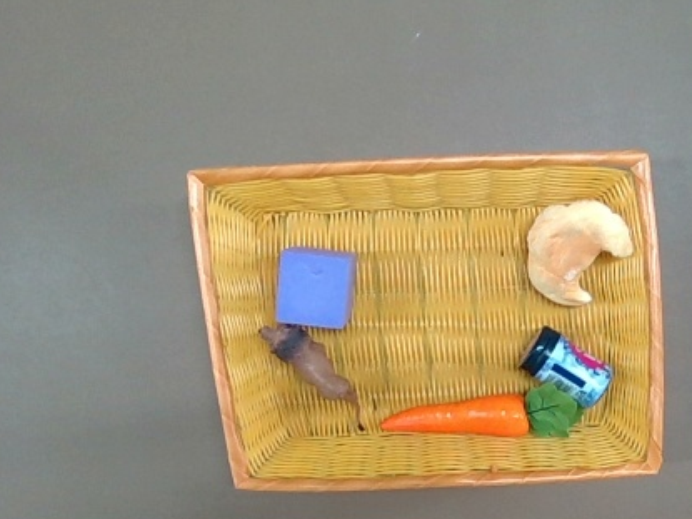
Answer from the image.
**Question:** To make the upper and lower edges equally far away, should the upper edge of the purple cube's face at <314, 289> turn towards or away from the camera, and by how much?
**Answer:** Turn it away from the camera by 7°

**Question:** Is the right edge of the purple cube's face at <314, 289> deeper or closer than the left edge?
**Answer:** Closer

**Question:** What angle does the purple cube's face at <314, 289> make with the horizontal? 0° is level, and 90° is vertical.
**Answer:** 7°

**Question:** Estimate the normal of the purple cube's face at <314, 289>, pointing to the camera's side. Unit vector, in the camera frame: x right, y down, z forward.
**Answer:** (-0.13, 0.08, -0.99)

